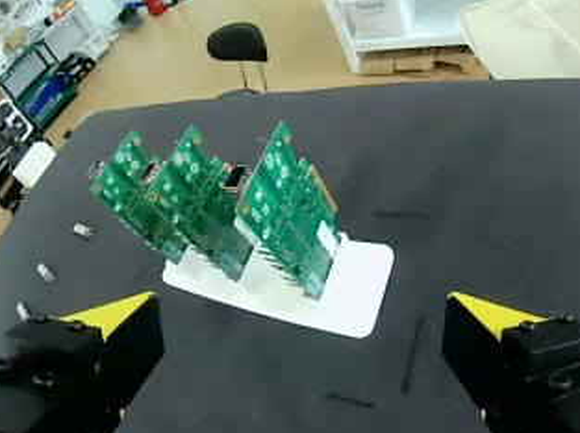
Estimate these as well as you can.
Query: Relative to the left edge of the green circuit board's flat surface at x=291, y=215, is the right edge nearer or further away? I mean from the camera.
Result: further away
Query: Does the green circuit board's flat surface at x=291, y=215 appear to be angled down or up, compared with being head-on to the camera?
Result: down
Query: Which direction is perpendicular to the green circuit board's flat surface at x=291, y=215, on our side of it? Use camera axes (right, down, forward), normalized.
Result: x=0.83, y=0.11, z=-0.54
